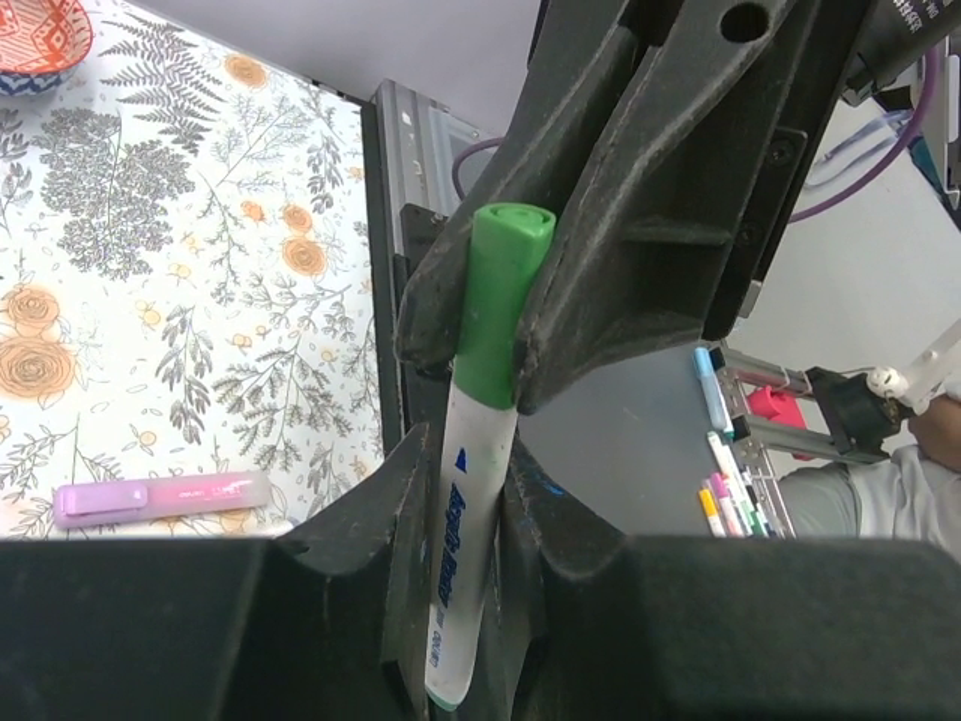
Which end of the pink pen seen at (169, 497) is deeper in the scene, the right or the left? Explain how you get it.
Ends: right (269, 487); left (52, 509)
Axis, left to right (right, down, forward): x=0.74, y=0.04, z=0.67
Result: Right.
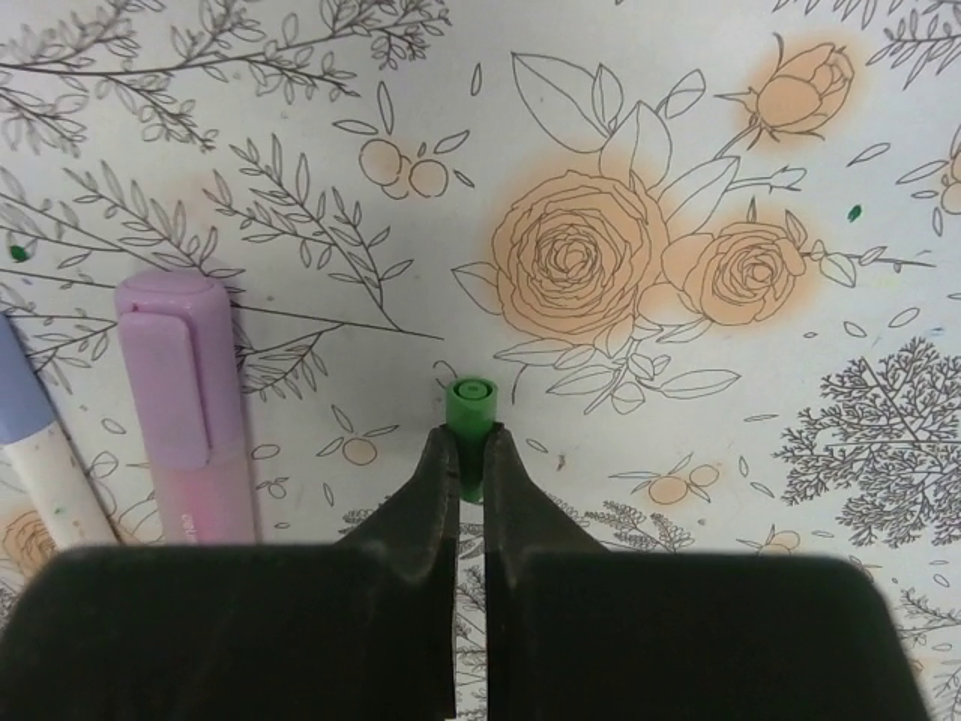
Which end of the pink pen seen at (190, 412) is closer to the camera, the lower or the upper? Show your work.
Ends: upper (168, 269); lower (213, 554)
Axis, lower to upper (right, down, forward): x=0.12, y=-0.86, z=-0.50
Result: Upper.
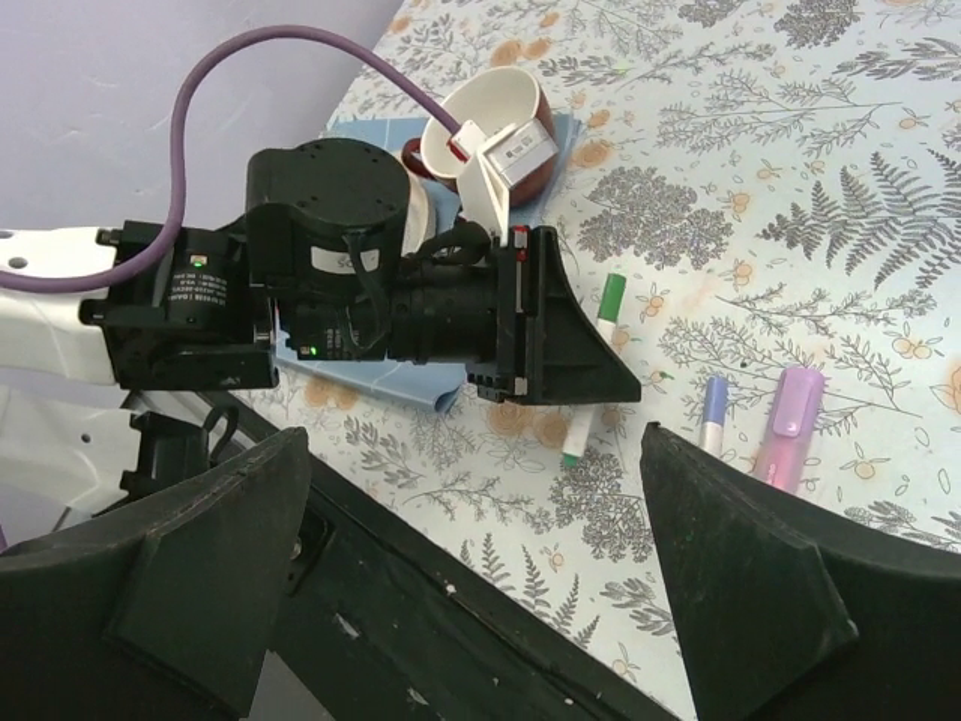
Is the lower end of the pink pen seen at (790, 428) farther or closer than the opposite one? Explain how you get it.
Ends: lower (774, 488); upper (806, 368)
Axis, upper to lower (right, down, forward): x=-0.33, y=0.93, z=-0.15
Result: Closer.
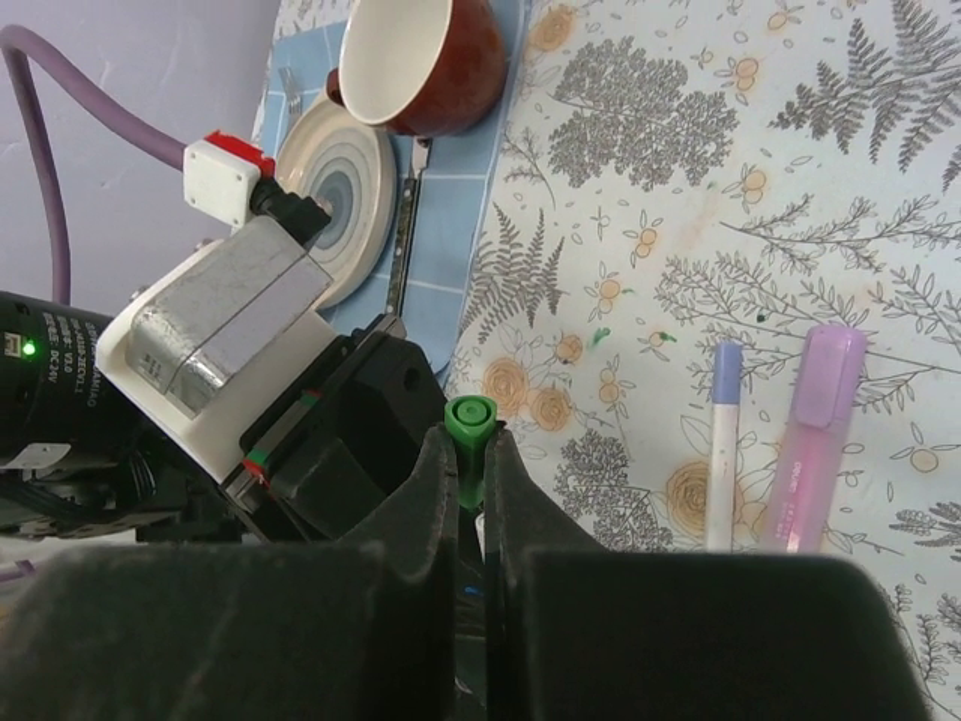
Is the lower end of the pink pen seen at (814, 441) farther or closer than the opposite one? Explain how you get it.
Ends: lower (787, 556); upper (839, 326)
Axis, upper to lower (right, down, forward): x=-0.15, y=0.98, z=0.11
Result: Farther.
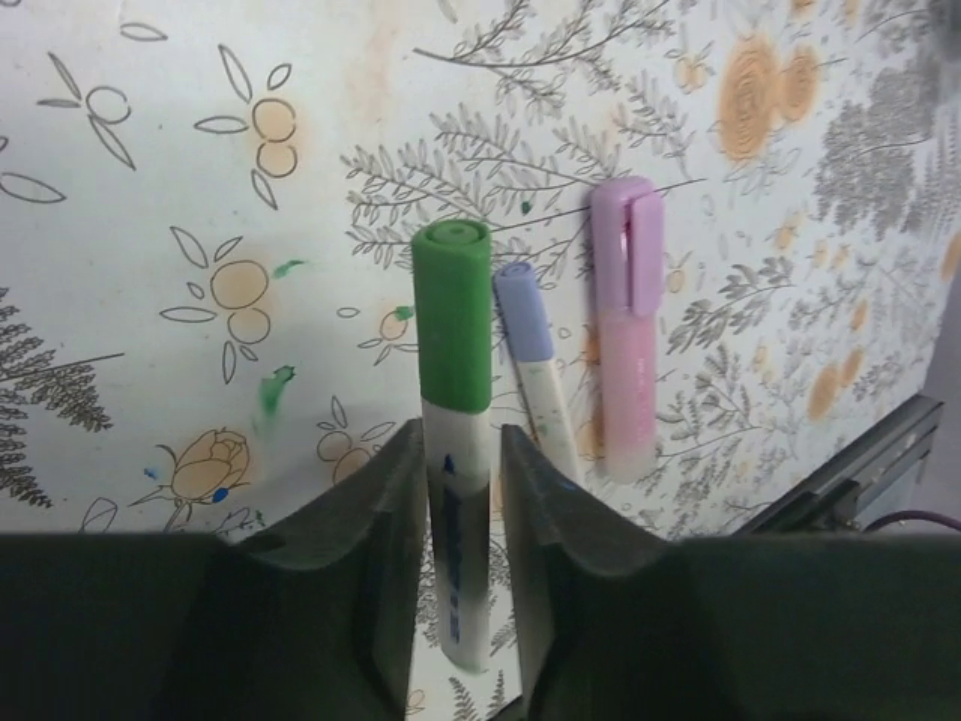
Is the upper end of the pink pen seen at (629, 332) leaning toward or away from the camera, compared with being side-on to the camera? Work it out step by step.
Ends: upper (627, 177); lower (630, 483)
Axis, lower to upper (right, down, forward): x=-0.13, y=-0.87, z=-0.47
Result: Toward.
